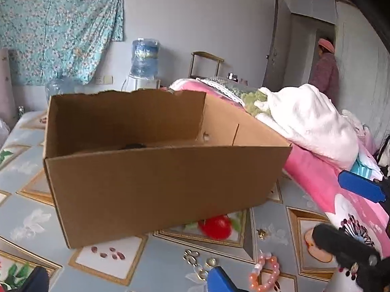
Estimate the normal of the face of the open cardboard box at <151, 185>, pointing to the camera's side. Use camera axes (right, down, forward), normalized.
[0.49, 0.51, -0.70]

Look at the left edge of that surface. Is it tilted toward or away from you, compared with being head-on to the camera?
toward me

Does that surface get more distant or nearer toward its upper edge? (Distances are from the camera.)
nearer

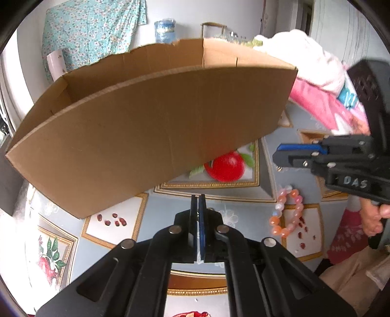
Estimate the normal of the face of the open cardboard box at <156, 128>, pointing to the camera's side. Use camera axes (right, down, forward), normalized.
[0.49, 0.70, -0.51]

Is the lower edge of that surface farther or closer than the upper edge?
farther

